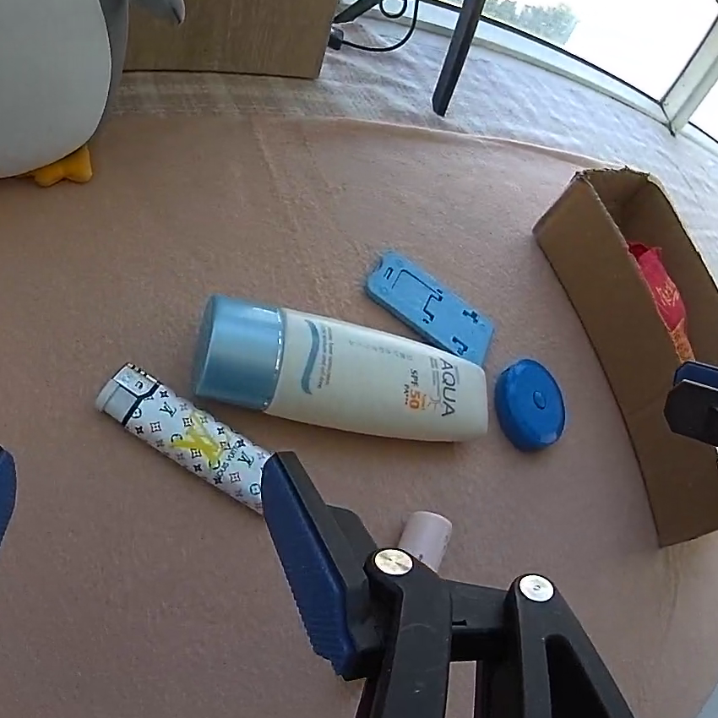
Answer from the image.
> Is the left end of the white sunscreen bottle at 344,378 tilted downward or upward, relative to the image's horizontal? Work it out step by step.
Ends: left 196,343; right 491,411
Result: Up.
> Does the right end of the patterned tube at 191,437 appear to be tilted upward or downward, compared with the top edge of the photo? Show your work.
Ends: right 274,495; left 110,378
Result: Down.
